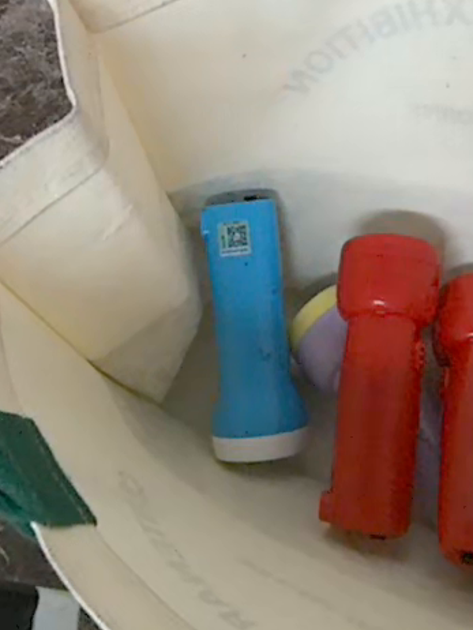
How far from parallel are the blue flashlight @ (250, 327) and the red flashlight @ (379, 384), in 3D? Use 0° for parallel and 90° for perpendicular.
17°
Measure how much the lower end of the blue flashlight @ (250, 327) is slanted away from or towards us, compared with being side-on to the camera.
0°
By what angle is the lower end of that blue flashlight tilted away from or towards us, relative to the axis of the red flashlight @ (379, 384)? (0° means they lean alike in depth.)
away from us by 11°
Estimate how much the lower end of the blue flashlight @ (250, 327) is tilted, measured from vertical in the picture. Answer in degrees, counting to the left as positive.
-7
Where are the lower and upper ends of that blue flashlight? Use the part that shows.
(265, 461) and (234, 194)
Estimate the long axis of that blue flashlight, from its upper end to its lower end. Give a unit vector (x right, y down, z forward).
[0.12, 0.99, -0.01]
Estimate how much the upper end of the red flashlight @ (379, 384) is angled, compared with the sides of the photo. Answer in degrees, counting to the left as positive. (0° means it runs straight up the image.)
-4
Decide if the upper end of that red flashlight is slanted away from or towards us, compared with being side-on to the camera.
away from us
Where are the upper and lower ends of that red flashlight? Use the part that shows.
(388, 234) and (369, 537)
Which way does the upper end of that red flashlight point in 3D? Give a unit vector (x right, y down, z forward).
[0.10, -0.97, 0.20]
